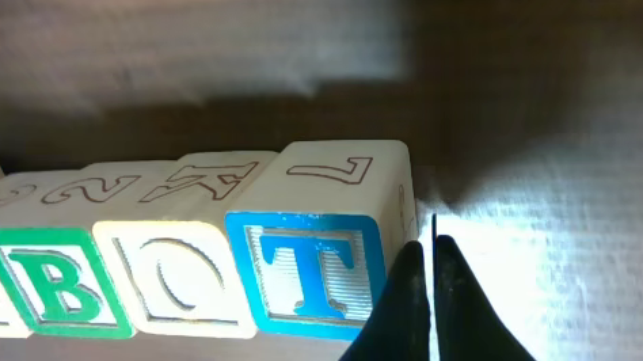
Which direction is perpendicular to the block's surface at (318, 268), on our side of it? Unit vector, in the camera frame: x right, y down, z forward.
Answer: x=-0.29, y=0.50, z=-0.81
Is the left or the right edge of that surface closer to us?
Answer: The right edge
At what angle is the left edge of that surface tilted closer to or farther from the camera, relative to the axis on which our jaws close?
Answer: Farther from the camera by 6 degrees
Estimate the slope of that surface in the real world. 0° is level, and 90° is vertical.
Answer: 4 degrees
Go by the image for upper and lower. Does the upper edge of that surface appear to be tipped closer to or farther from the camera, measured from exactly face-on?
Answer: Closer to the camera
